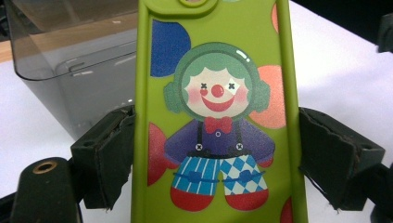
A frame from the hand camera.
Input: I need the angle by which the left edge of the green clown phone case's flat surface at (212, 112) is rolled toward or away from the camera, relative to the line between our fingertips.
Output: toward the camera by 1°
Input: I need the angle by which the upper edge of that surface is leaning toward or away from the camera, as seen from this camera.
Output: away from the camera by 9°
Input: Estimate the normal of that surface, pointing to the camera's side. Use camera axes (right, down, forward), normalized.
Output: [0.02, -0.15, -0.99]
